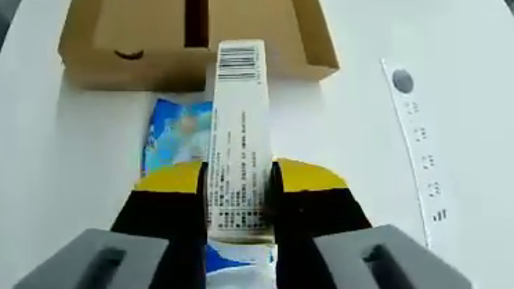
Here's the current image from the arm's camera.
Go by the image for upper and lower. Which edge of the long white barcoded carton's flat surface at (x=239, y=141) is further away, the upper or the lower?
Upper
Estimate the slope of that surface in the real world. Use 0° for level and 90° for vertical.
18 deg
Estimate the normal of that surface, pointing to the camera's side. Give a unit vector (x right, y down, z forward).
x=0.02, y=-0.52, z=-0.86
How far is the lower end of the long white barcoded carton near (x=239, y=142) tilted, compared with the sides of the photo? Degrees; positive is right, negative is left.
-3
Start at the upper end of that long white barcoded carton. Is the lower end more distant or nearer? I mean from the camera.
Nearer
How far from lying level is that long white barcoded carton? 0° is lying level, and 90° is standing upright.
16 deg
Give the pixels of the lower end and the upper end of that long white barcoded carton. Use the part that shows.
(x=234, y=242) and (x=244, y=40)
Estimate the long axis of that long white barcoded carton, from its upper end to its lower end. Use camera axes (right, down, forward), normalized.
x=0.00, y=0.85, z=-0.52
